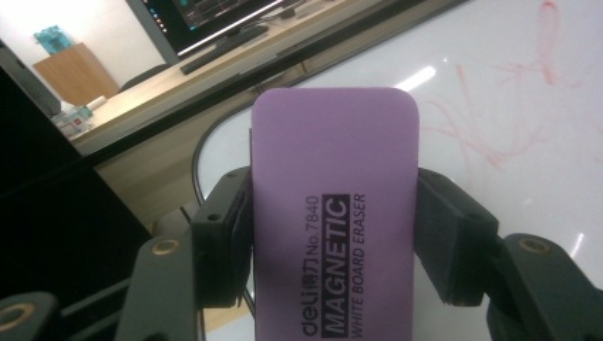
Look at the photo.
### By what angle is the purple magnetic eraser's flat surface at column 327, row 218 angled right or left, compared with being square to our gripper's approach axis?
left by 2°

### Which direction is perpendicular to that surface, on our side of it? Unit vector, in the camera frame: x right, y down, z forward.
(-0.03, 0.00, -1.00)

